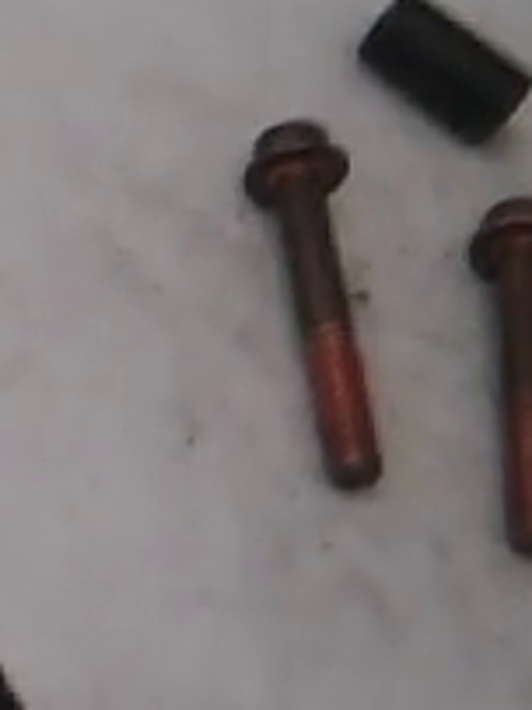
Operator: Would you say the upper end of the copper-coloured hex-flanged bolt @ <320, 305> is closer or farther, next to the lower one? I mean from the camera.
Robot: farther
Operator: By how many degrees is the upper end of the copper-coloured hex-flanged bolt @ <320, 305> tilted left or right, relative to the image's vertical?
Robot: 12 degrees left
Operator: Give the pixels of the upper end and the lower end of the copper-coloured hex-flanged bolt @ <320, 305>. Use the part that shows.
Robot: <281, 124> and <361, 488>
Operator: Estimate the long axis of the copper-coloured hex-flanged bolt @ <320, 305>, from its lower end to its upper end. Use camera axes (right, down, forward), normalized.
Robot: [-0.16, -0.85, 0.50]
